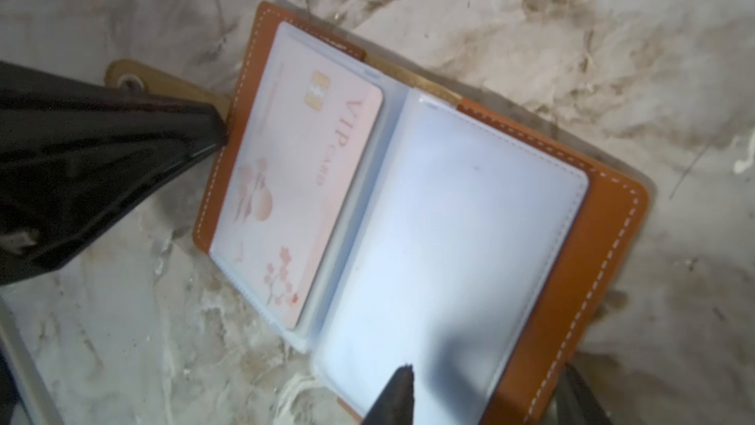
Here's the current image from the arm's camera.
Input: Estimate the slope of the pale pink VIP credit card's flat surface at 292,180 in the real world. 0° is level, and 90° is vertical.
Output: 3 deg.
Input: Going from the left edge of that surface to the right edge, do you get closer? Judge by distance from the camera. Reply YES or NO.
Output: YES
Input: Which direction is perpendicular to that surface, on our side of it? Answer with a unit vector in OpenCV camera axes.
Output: [-0.66, 0.01, -0.75]
